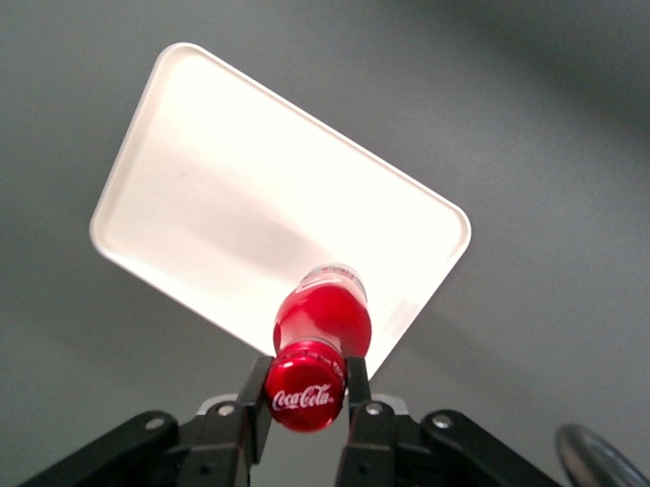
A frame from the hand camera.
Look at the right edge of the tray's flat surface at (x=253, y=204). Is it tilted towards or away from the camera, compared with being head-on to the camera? Towards
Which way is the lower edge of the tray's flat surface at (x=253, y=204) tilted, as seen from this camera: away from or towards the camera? Away
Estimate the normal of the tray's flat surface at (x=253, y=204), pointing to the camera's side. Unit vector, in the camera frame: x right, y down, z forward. (-0.11, 0.26, -0.96)
